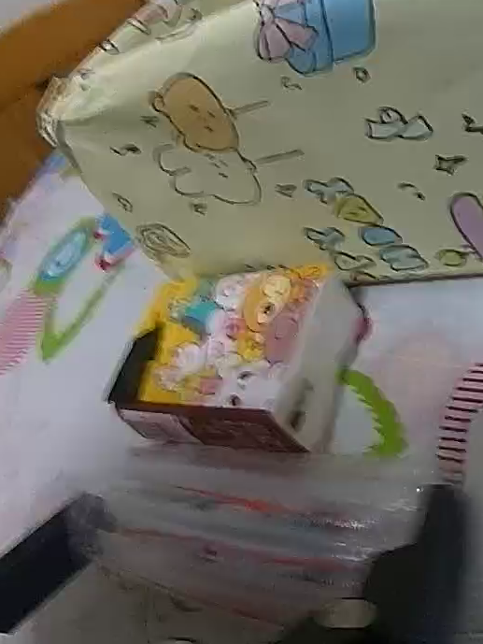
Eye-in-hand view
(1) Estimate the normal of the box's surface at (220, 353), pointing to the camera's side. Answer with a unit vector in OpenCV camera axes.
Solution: x=-0.56, y=-0.54, z=-0.62
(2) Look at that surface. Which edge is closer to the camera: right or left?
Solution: Right.
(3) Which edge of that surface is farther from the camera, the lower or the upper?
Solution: Upper.
